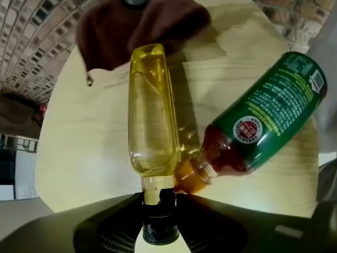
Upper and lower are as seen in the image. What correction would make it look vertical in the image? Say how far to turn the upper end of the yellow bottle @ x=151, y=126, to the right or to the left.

turn it 3 degrees right

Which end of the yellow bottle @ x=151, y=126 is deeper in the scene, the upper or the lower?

upper

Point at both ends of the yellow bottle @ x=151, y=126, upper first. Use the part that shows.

x=148, y=44 and x=156, y=204

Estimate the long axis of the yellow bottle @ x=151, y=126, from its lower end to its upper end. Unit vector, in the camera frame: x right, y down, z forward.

x=-0.07, y=-0.97, z=0.23

